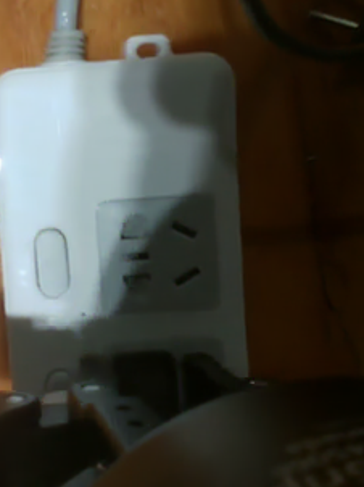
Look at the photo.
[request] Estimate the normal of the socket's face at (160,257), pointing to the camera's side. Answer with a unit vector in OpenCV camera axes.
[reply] (0.17, 0.14, -0.97)
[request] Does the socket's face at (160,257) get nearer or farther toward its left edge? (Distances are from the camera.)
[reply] Nearer.
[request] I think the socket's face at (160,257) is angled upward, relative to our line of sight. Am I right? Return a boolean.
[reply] False
